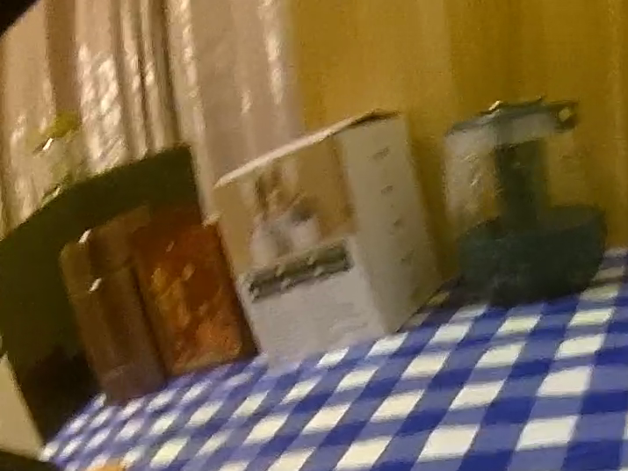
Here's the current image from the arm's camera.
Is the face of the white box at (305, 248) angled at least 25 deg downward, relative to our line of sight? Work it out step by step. Normal (right, down, forward): x=-0.49, y=0.23, z=-0.84
Result: no
